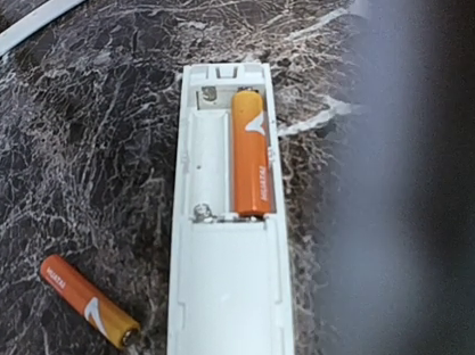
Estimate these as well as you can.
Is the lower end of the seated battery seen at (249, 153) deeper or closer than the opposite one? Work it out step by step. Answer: Ends: lower (253, 217); upper (245, 90)
Axis, upper to lower (right, down, forward): (0.03, 0.84, -0.54)
Result: closer
